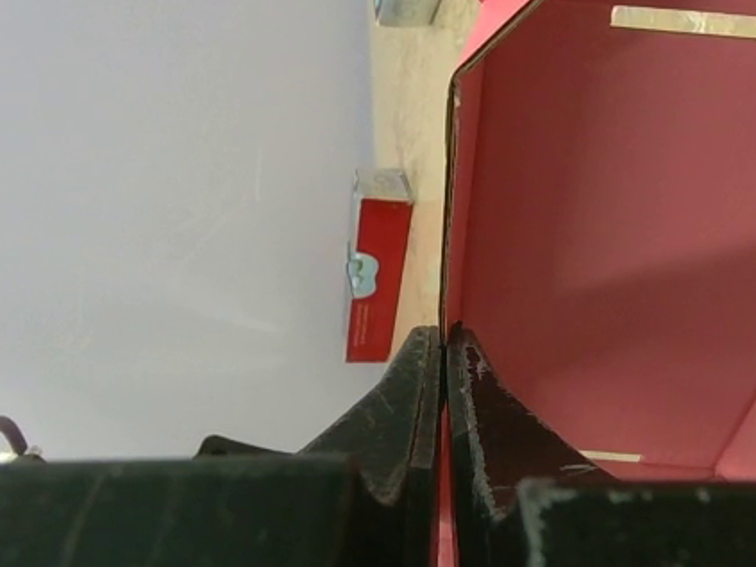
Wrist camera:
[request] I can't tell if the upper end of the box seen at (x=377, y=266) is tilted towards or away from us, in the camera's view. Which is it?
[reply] Towards us.
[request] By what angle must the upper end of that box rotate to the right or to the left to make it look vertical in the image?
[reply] Turn it 6 degrees to the left.
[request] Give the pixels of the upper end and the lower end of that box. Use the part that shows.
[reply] (x=386, y=169) and (x=367, y=363)
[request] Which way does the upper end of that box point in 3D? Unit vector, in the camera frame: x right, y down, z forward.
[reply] (0.08, -0.77, -0.63)
